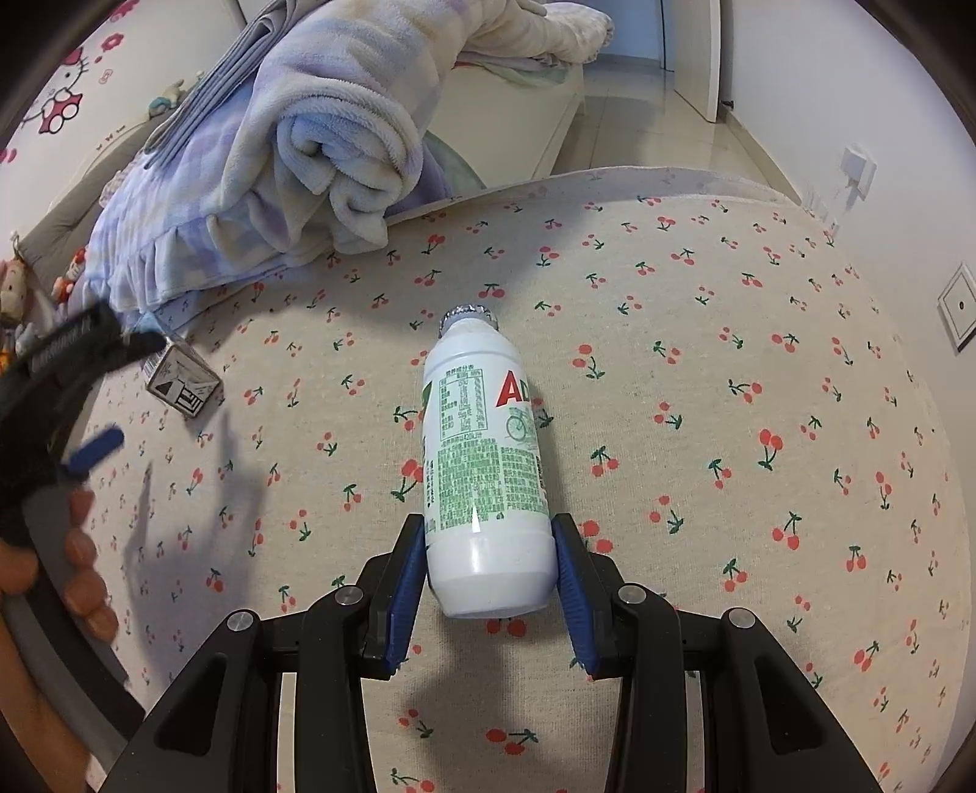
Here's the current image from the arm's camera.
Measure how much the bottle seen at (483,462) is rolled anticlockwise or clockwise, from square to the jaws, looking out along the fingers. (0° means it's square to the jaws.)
anticlockwise by 6 deg
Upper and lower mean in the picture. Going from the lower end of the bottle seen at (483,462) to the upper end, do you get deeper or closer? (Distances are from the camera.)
deeper
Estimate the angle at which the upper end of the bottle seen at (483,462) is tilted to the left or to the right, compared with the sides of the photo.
to the left by 4 deg
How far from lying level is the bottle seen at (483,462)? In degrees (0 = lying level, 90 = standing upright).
2 deg
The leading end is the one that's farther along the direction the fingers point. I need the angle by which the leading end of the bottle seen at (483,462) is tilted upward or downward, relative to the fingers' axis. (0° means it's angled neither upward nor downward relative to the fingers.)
upward by 46 deg
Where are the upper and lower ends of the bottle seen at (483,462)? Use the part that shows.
(472,304) and (495,619)
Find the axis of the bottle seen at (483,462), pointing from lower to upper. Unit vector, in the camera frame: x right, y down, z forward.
x=-0.07, y=-0.82, z=0.56
